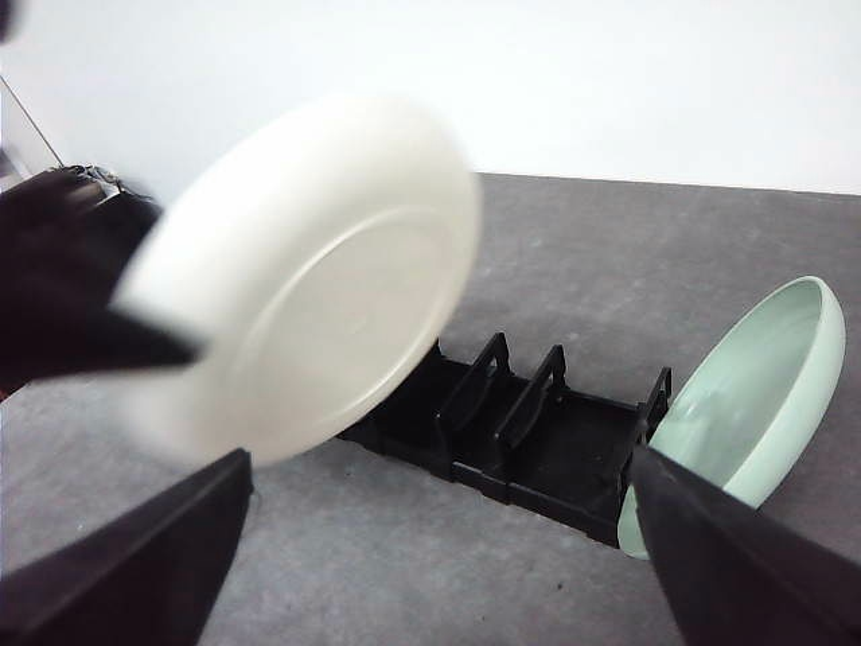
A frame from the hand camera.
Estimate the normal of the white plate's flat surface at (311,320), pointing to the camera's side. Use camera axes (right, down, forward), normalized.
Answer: [0.69, 0.45, -0.57]
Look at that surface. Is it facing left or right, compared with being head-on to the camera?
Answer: right
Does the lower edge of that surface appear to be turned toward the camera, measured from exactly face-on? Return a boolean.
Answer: false
